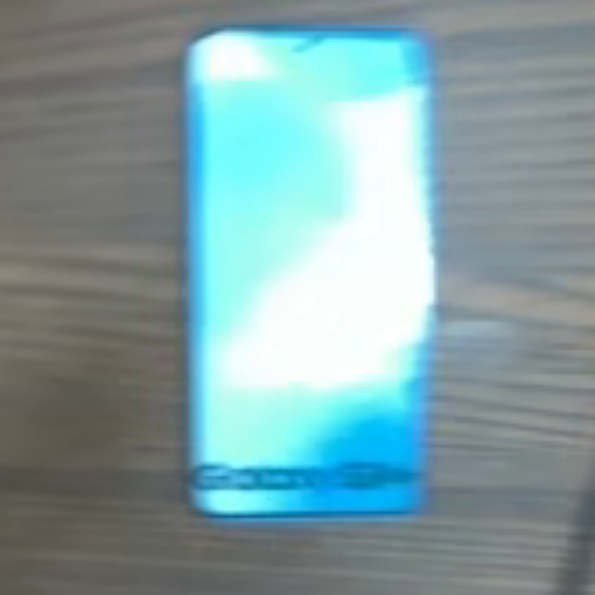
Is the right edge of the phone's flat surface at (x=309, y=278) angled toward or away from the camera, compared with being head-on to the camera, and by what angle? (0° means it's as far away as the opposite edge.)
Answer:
away from the camera by 2°
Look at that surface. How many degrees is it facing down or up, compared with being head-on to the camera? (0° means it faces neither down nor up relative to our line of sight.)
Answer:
up by 3°
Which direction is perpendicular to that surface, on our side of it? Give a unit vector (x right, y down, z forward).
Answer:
x=0.03, y=-0.03, z=-1.00
